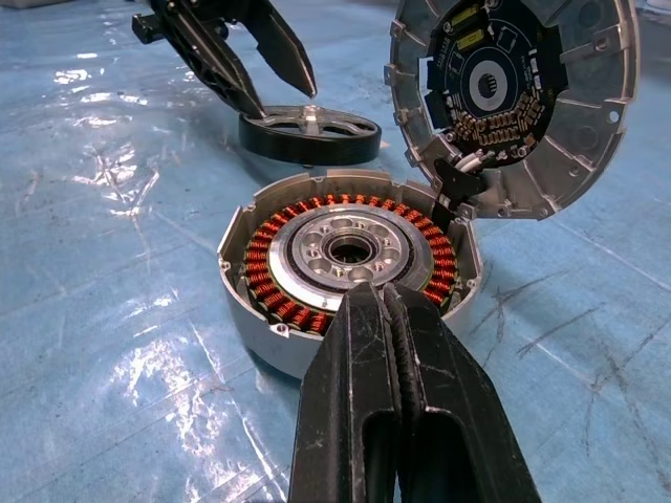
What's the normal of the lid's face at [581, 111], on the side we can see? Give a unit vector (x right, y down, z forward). (-0.90, 0.31, -0.32)
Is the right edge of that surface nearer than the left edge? Yep
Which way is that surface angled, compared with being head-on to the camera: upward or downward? Down
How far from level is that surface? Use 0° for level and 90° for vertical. 89 degrees
